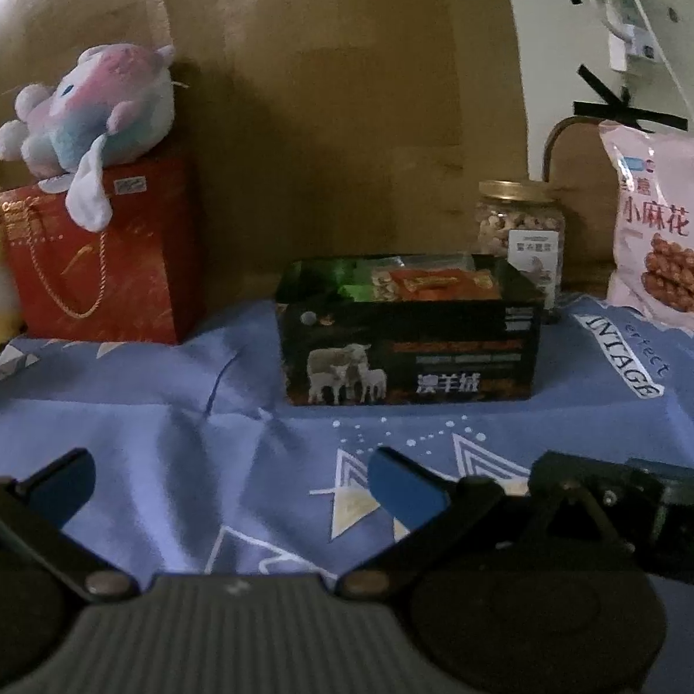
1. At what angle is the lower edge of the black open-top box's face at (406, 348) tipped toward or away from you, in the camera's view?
26 degrees away
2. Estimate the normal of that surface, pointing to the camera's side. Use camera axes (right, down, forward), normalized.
x=0.00, y=0.44, z=-0.90
